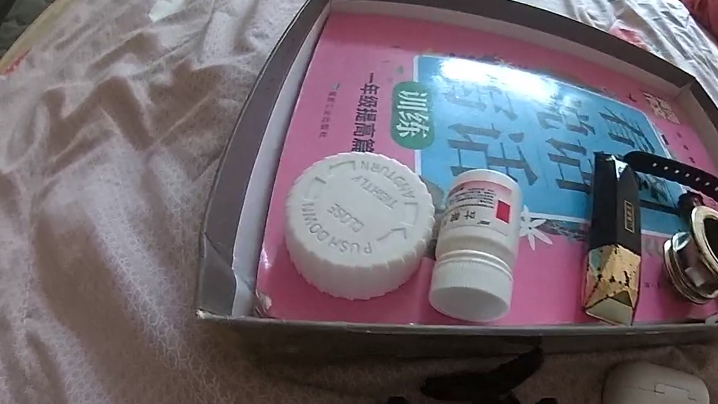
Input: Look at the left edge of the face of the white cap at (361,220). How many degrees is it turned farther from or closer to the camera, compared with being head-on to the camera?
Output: Closer by 4°.
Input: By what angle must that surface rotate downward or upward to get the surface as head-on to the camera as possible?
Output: Turn it down by 35°.
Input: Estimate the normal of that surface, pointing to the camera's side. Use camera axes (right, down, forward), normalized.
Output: x=0.06, y=-0.61, z=-0.79
